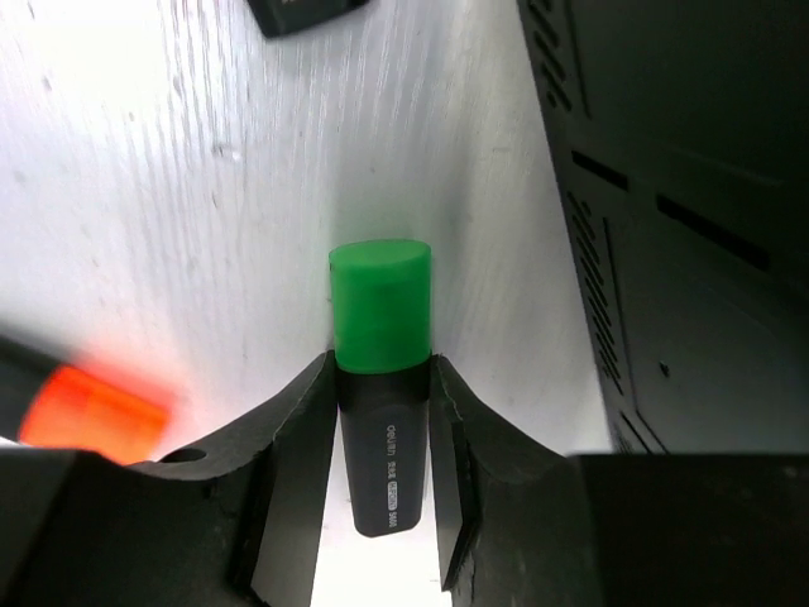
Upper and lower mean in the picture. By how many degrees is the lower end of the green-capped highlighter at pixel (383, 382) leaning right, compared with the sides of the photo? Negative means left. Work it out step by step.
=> Ends: lower (383, 535); upper (382, 240)
Result: 0
